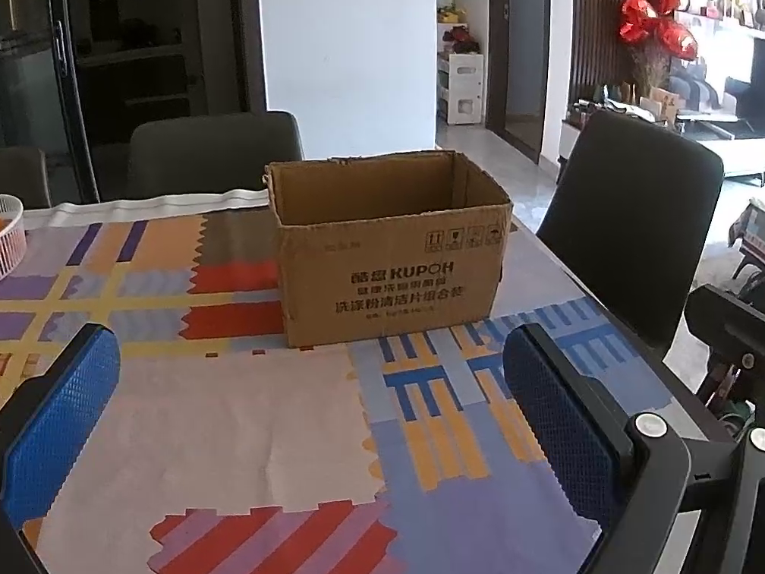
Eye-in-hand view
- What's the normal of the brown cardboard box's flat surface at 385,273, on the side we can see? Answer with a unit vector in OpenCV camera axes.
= x=0.24, y=0.62, z=-0.75
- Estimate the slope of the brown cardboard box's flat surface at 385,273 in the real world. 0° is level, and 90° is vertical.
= 87°.
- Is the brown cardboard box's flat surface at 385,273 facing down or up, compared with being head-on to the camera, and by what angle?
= Down by 38°.
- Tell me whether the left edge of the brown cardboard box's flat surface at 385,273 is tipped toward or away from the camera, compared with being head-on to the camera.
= Toward the camera.
